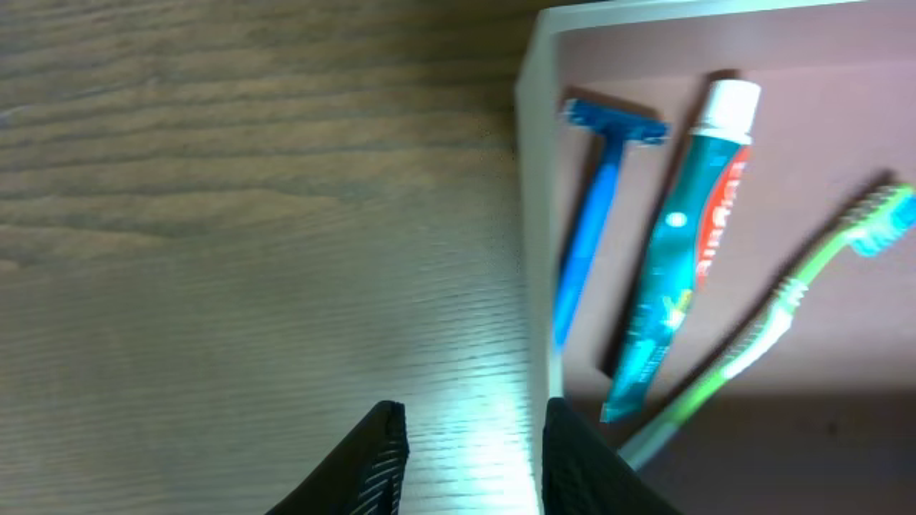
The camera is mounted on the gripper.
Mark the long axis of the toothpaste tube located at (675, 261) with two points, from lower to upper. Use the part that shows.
(611, 425) and (745, 81)

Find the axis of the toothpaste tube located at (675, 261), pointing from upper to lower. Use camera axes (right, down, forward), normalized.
[-0.29, 0.94, 0.17]

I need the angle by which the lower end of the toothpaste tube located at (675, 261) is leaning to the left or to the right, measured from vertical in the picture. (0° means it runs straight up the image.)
To the left by 21 degrees

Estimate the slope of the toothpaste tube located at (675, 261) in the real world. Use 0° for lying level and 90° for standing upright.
0 degrees

